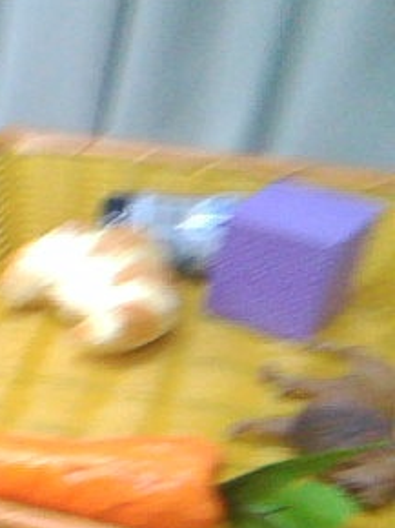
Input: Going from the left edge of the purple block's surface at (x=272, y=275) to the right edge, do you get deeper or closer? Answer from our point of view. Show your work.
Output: Normal (right, down, forward): x=-0.42, y=0.42, z=-0.81
Result: Closer.
